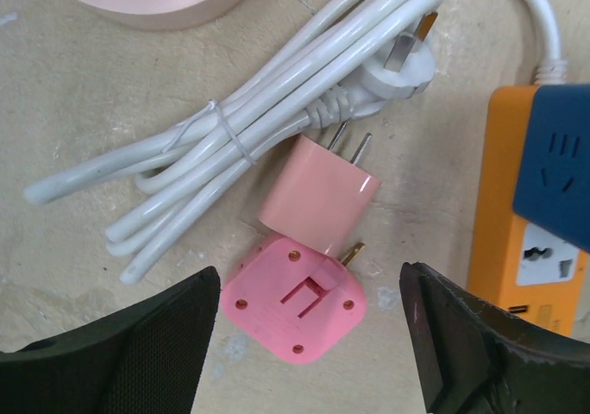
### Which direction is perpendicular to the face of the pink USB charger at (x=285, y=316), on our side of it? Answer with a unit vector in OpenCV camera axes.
(0.05, 0.28, -0.96)

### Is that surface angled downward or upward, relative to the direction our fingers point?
Up

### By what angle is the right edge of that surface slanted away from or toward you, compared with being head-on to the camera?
3 degrees away

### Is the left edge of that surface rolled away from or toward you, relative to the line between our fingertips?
Toward

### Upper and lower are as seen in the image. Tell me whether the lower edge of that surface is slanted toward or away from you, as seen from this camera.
Away

